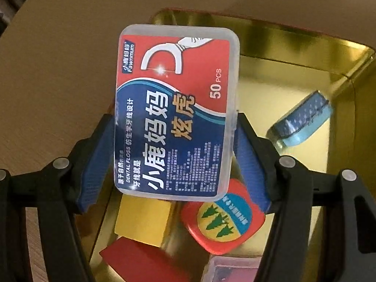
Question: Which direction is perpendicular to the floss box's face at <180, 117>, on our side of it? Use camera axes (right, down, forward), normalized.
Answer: (-0.05, 0.18, -0.98)

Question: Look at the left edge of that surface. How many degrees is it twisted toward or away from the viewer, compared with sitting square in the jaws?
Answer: 7° away from the viewer

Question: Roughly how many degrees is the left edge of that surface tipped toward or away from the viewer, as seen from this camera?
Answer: 5° away from the viewer

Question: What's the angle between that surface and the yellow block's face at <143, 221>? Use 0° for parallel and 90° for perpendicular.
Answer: 16°

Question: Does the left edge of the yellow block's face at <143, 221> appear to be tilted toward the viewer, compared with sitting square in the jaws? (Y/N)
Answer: N

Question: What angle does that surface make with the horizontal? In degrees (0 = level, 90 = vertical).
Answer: 4°

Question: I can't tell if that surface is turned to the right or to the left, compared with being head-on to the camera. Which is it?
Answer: to the left

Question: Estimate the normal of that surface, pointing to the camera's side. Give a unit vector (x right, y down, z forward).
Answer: (-0.13, -0.09, -0.99)

